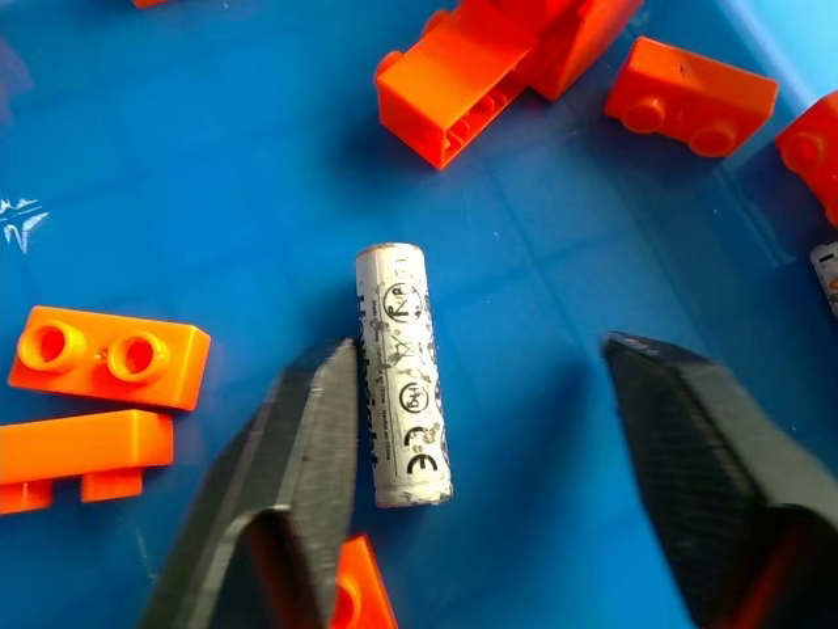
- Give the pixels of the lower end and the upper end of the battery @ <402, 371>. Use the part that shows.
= <416, 506> and <388, 243>
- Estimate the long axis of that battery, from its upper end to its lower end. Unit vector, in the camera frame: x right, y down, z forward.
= (0.11, 0.97, -0.20)
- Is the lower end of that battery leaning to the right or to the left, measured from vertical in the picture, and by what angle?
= right by 6 deg
